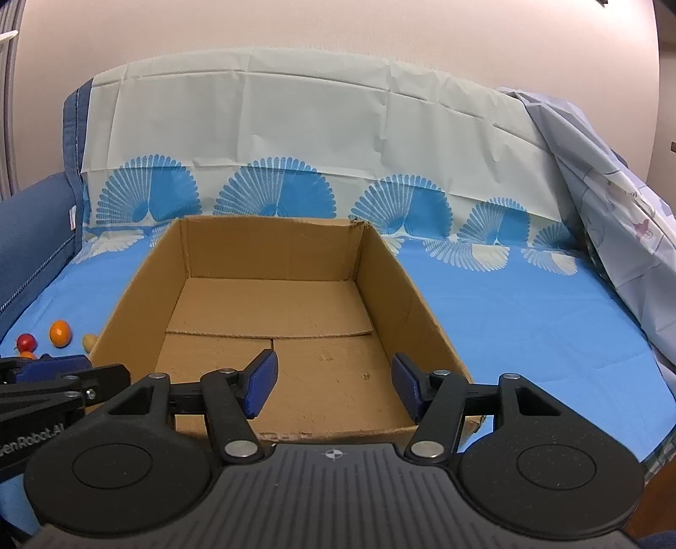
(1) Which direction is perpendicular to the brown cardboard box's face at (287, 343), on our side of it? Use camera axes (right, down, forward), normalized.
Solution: (0.10, -0.86, -0.51)
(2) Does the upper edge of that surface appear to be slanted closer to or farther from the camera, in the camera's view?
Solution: Farther.
